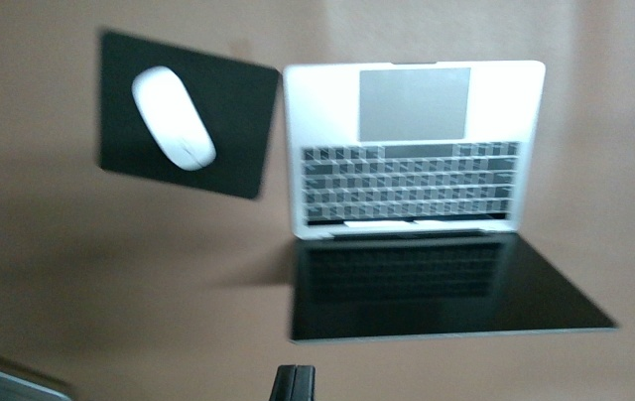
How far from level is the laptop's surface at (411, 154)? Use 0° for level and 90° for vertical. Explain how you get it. Normal (right, down, forward): (0.03, 0.27, -0.96)
Up: (0.02, 0.26, -0.96)
Result: 0 deg
